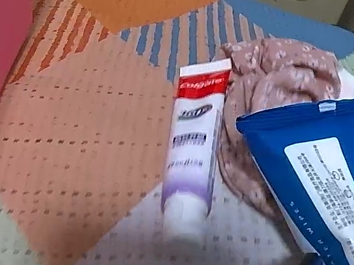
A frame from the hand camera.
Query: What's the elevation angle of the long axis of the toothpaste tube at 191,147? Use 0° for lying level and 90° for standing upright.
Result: 7°
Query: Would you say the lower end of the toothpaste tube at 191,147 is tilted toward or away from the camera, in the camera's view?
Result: toward
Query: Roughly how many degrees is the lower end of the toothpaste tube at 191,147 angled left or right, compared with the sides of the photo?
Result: 7° left
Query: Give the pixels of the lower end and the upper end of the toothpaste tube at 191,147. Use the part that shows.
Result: 182,241 and 207,54
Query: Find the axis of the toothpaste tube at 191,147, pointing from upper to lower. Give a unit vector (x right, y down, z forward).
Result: x=-0.12, y=0.62, z=-0.78
